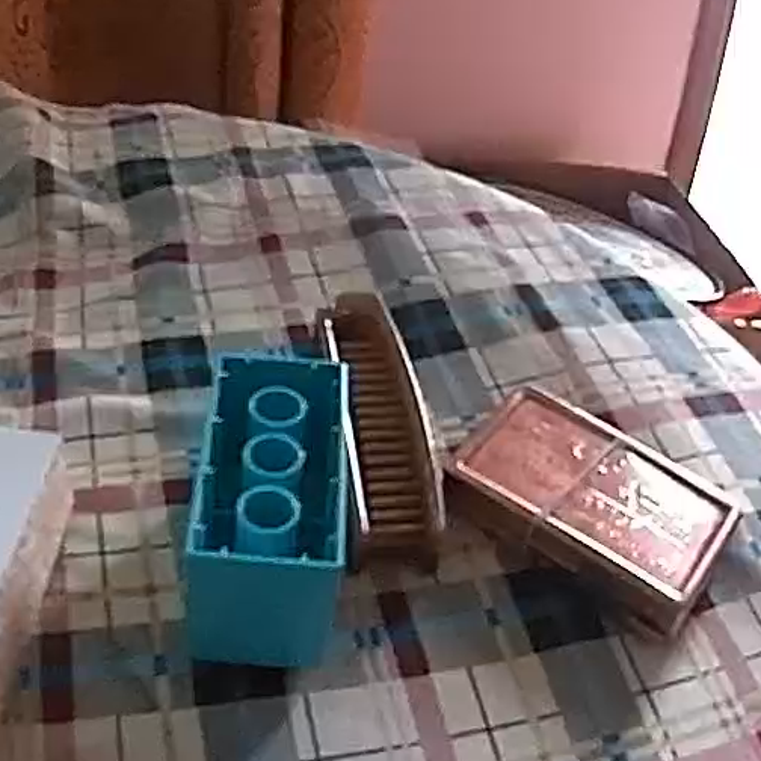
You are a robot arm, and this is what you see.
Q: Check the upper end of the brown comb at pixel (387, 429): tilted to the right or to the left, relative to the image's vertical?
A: Left.
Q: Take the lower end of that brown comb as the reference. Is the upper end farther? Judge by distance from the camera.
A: Yes.
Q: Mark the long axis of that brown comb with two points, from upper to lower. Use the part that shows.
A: (359, 291) and (411, 567)
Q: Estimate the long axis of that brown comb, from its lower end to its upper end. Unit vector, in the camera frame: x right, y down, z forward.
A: [-0.13, -0.65, 0.75]
